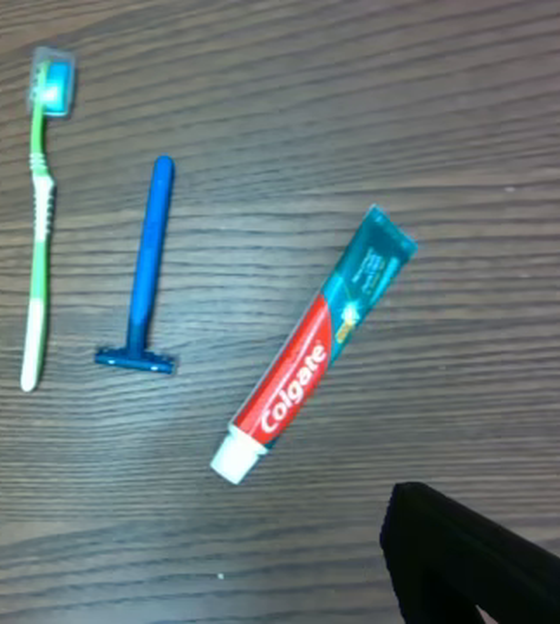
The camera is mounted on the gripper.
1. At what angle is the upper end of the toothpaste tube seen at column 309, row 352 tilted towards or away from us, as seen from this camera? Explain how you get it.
Ends: upper column 400, row 218; lower column 224, row 476
Axis, lower to upper (right, down, forward): x=0.54, y=-0.81, z=0.21
Result: Away by 11°.
